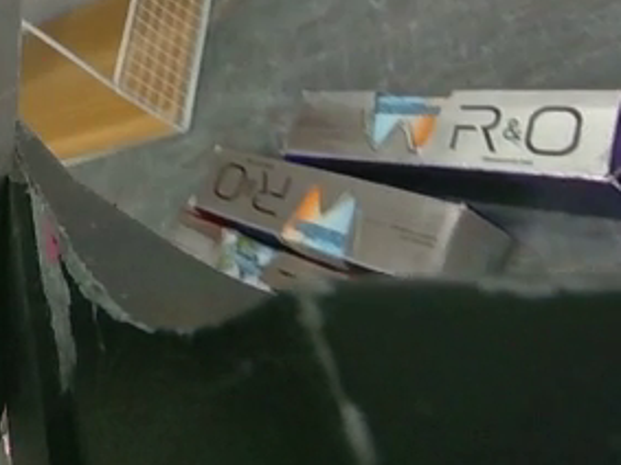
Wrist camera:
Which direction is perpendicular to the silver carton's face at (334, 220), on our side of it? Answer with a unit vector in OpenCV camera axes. [-0.59, -0.36, -0.72]
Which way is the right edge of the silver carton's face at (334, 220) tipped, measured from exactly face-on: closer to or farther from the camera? closer to the camera
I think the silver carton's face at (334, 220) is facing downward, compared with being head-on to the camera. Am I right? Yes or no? no
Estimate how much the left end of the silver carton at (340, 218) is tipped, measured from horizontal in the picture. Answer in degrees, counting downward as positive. -14
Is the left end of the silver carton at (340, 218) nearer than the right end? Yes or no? no
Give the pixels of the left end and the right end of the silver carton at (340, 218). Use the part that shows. (197, 182) and (507, 259)
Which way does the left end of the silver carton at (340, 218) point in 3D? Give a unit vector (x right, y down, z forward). [-0.72, -0.18, 0.67]
